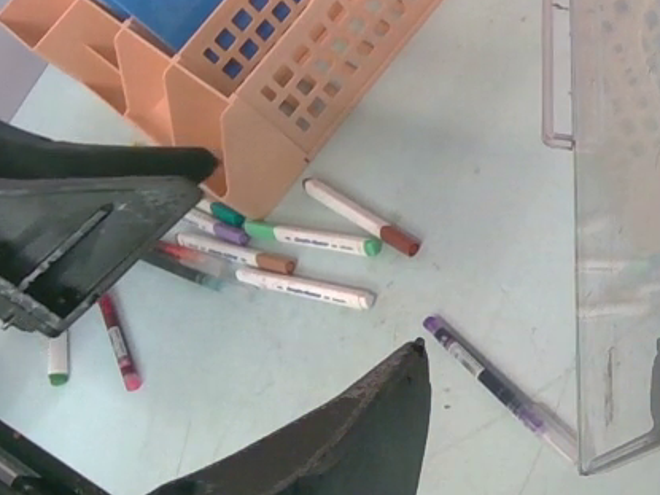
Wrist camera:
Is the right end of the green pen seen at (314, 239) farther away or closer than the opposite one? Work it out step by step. Ends: right (382, 249); left (243, 227)
Axis, left to right (right, down, forward): [0.77, 0.13, -0.62]
Result: closer
